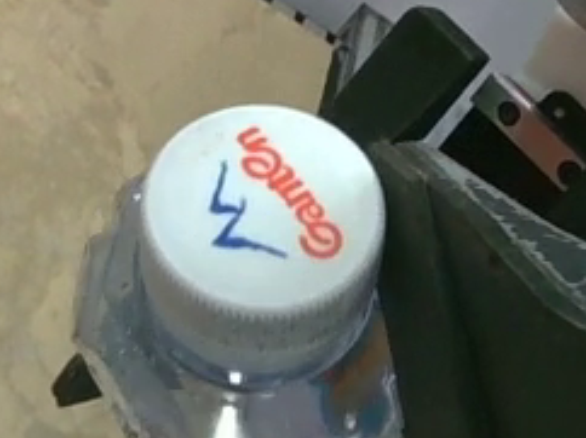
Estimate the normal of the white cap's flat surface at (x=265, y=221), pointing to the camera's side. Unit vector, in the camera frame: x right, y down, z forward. [0.13, -0.39, -0.91]
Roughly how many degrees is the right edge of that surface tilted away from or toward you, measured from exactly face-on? Away by 7°.
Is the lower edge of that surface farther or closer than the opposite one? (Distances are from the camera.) Closer.
